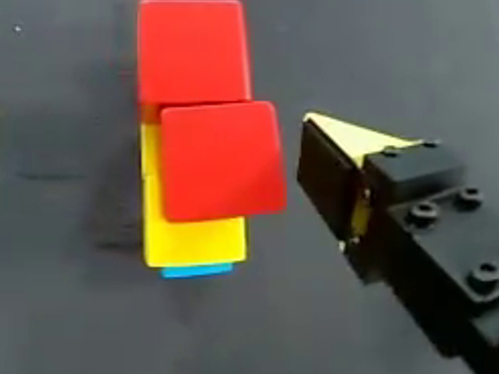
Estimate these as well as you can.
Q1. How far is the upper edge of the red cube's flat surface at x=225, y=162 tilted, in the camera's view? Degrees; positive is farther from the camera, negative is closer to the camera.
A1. 6

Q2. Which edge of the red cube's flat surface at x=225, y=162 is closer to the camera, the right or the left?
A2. Left

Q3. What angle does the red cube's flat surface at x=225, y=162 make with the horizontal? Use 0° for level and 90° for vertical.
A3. 0 deg

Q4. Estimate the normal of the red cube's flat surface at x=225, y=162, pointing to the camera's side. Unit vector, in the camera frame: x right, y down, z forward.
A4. (0.27, -0.06, -0.96)

